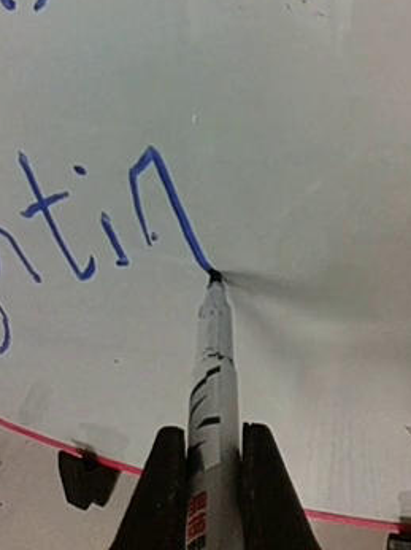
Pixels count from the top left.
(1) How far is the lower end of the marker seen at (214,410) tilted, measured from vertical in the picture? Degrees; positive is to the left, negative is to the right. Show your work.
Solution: Ends: lower (212,549); upper (215,271)
Result: 1
